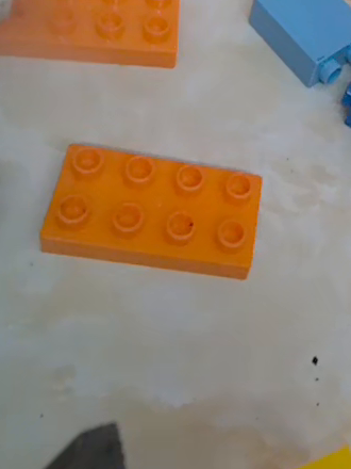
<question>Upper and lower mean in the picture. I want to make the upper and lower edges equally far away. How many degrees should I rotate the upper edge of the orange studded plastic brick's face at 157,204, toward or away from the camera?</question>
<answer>Turn it 26 deg toward the camera</answer>
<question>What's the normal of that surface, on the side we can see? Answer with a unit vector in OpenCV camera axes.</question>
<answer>x=0.05, y=-0.41, z=-0.91</answer>
